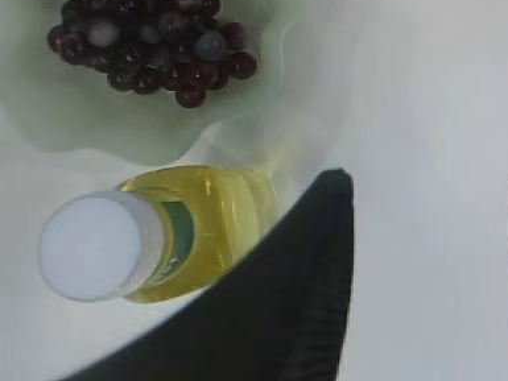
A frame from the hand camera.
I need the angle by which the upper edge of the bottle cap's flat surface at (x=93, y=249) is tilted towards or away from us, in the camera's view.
towards us by 4°
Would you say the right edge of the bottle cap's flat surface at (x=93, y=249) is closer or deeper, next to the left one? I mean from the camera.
closer
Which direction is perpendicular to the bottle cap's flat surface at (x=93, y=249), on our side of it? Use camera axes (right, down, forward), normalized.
[-0.20, 0.00, -0.98]
